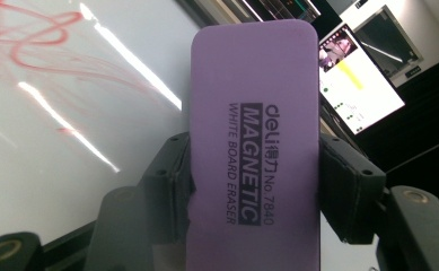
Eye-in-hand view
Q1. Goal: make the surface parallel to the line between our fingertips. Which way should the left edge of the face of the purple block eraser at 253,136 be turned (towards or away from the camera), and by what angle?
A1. turn it 8° towards the camera

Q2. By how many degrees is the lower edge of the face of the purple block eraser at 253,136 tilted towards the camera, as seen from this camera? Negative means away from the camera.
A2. -2

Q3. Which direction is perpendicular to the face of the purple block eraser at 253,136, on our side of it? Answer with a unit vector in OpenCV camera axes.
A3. [-0.17, 0.03, -0.98]

